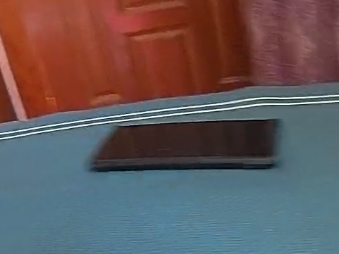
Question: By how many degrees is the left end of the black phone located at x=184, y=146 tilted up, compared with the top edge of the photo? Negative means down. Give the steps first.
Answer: Ends: left x=89, y=150; right x=279, y=144
Result: -2

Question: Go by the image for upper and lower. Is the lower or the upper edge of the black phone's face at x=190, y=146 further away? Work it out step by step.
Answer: Normal (right, down, forward): [-0.19, -0.89, -0.42]
Result: upper

